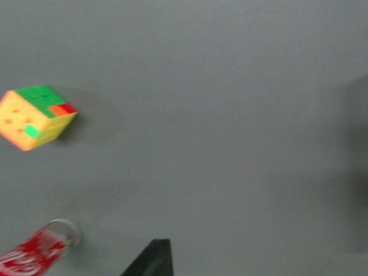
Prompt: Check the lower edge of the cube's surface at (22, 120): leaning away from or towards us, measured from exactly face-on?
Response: away from us

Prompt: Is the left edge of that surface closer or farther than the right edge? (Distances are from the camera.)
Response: farther

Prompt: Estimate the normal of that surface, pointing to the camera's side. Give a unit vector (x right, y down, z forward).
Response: x=-0.31, y=0.26, z=-0.91

